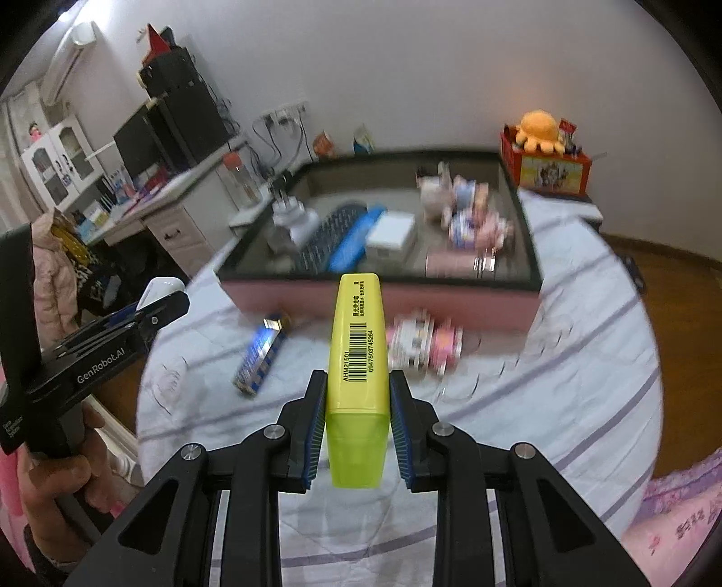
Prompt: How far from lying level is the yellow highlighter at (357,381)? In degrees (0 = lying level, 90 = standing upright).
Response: 2 degrees

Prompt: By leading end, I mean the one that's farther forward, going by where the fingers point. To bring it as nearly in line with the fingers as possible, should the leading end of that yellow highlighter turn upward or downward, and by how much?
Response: turn it 39 degrees down

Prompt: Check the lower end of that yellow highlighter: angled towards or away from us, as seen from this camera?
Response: towards

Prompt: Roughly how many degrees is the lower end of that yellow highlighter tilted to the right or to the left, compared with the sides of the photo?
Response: 0 degrees

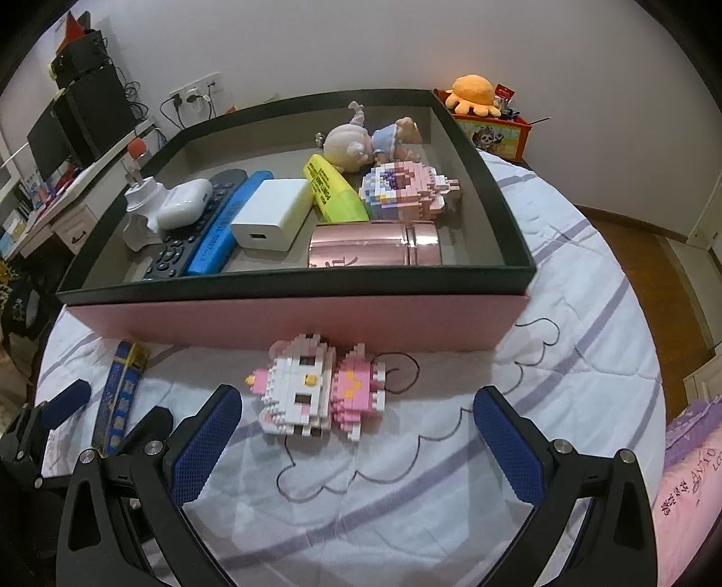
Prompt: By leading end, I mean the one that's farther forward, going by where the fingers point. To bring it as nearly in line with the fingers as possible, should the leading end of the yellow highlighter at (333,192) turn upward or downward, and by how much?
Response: turn it 41 degrees down

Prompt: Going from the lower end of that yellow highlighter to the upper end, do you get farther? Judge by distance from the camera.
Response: yes

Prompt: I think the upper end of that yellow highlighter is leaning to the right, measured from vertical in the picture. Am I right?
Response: no

